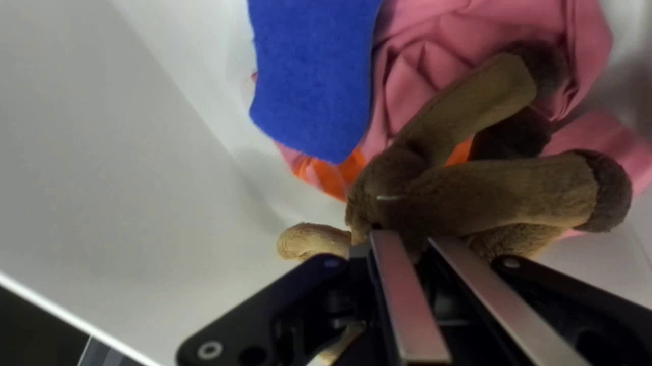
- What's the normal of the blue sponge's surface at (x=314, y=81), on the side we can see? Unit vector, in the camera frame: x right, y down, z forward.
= x=-0.32, y=0.54, z=-0.78
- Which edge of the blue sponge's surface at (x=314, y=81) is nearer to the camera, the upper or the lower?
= Upper
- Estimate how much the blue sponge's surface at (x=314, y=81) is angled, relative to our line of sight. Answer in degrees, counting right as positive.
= -21
